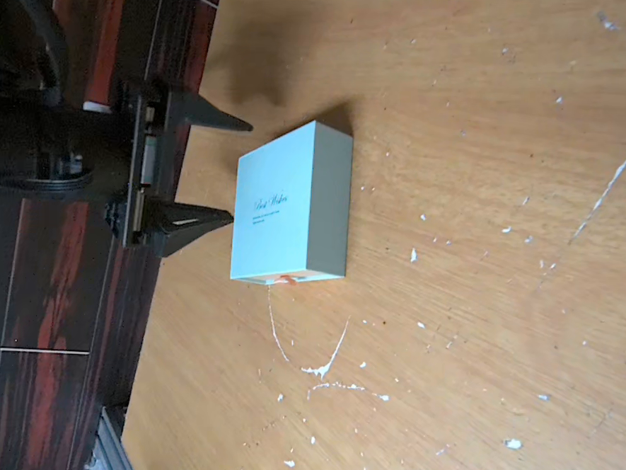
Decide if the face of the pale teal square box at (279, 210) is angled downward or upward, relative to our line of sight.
up
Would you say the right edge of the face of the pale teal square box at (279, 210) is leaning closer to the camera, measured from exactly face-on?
yes
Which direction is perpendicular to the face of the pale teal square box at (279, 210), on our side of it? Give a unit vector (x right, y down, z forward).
(-0.73, -0.17, -0.66)
